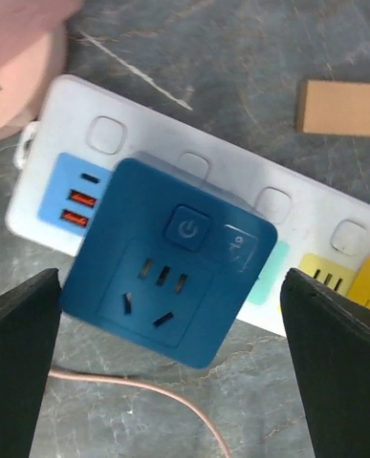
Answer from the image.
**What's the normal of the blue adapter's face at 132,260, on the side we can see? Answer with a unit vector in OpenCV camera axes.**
x=0.03, y=0.20, z=-0.98

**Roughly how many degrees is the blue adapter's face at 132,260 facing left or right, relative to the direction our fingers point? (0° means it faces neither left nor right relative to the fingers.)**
1 deg right

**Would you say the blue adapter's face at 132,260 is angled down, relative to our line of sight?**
yes

